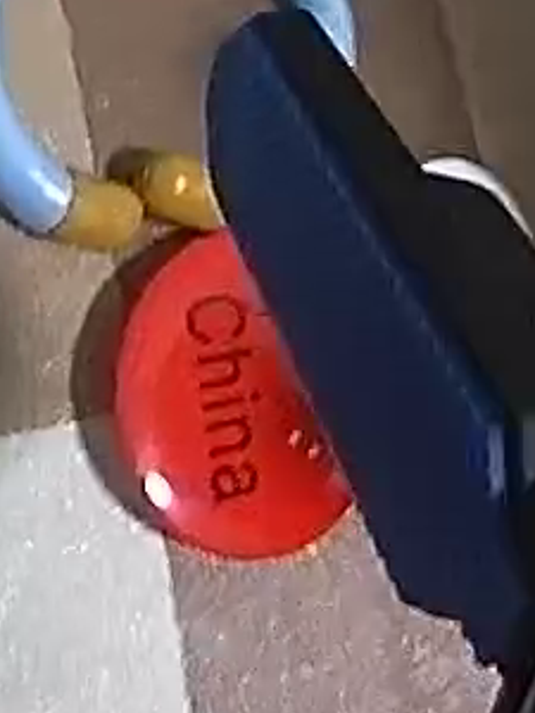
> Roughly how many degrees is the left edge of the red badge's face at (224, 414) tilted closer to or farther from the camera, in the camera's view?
closer by 35°
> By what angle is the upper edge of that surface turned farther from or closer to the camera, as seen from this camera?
farther by 7°
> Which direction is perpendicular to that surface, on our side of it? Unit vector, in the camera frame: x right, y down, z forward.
(0.59, -0.14, -0.80)
